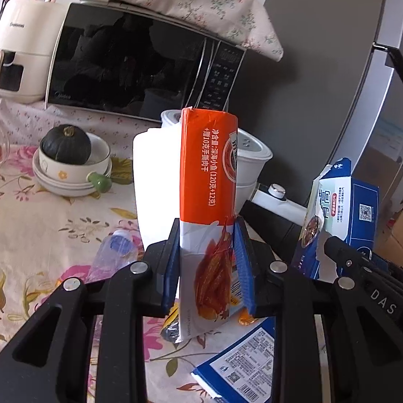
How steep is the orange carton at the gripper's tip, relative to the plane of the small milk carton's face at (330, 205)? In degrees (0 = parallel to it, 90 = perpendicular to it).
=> 19 deg.
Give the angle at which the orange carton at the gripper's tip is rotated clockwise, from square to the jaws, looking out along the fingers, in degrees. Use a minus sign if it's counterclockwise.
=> 2
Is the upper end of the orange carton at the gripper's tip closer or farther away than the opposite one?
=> Closer.
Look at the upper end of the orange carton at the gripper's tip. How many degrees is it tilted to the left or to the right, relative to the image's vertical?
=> Right by 2 deg.
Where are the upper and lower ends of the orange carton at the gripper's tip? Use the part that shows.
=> (212, 108) and (202, 341)
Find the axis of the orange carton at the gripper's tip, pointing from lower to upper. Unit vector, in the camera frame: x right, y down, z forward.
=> x=0.04, y=-0.98, z=-0.17
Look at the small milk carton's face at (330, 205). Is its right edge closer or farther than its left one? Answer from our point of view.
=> Closer.
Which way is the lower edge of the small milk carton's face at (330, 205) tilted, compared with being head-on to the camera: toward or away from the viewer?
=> Toward.
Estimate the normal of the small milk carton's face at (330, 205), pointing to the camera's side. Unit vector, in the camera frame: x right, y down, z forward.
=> x=-0.89, y=-0.30, z=-0.34
